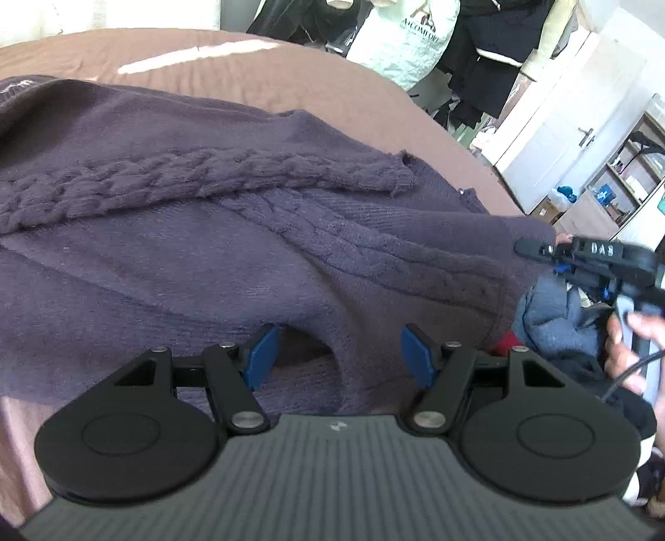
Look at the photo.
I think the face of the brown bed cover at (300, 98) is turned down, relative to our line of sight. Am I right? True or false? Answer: false
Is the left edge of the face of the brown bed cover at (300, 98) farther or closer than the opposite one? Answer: closer
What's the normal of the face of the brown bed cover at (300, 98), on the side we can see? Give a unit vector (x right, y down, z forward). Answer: [0.39, -0.58, -0.72]
